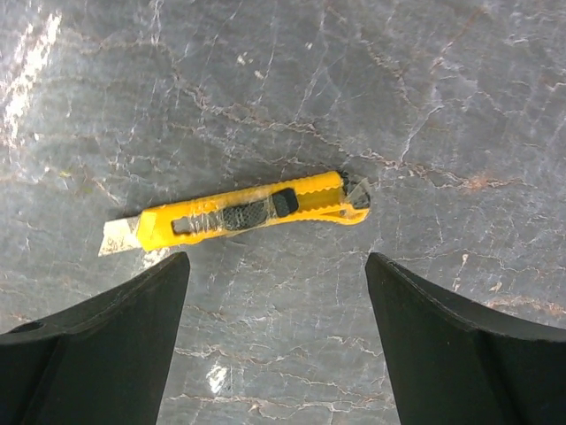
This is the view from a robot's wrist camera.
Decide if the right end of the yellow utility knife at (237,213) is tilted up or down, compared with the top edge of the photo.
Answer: up
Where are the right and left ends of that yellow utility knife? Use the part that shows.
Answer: (368,188) and (95,239)
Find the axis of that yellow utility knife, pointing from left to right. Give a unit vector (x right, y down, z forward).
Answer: x=0.97, y=-0.18, z=0.18
